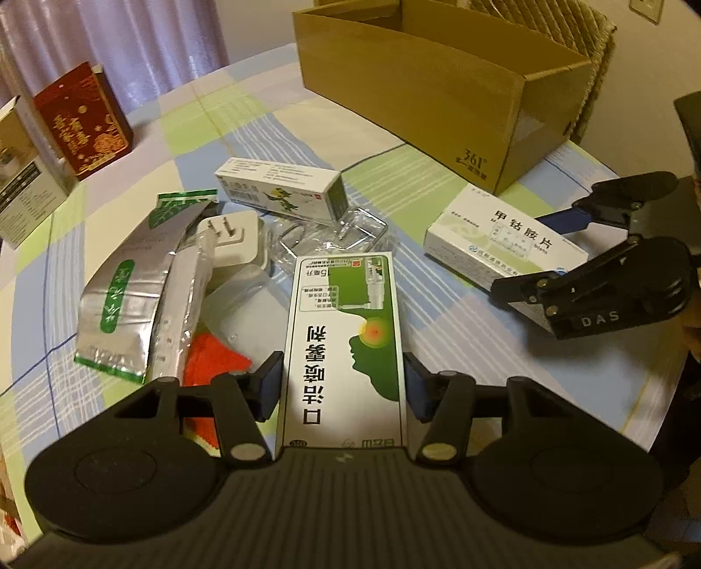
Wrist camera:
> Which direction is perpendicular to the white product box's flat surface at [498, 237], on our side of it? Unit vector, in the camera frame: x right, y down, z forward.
x=-0.08, y=-0.53, z=-0.84
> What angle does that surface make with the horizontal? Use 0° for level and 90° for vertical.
2°
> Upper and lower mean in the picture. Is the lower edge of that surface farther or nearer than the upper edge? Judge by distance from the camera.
Nearer
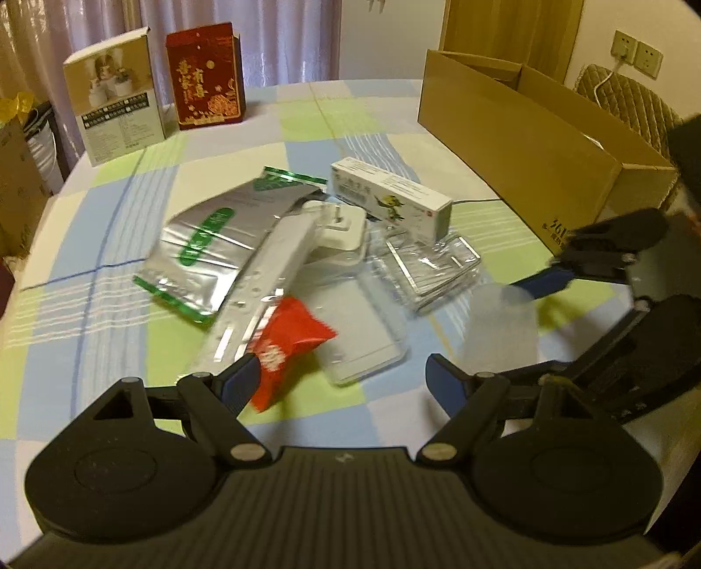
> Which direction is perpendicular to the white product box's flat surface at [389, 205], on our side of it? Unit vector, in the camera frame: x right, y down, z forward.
x=-0.72, y=0.51, z=-0.47
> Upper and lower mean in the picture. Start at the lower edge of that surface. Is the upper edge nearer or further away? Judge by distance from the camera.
Nearer
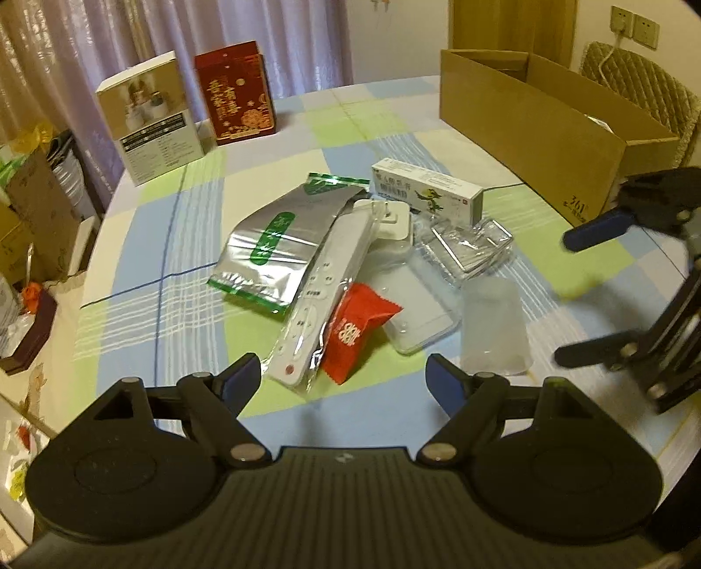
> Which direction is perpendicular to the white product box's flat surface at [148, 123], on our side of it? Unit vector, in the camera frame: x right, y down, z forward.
x=0.46, y=0.68, z=-0.57
